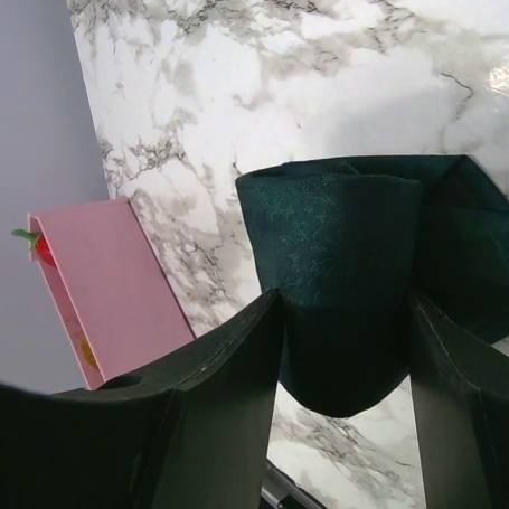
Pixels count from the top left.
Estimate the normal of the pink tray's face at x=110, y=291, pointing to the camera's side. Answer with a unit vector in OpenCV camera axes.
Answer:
x=0.41, y=-0.51, z=-0.76
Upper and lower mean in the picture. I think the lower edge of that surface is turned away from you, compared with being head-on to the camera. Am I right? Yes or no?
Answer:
No
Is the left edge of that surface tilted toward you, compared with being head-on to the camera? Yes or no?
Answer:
Yes
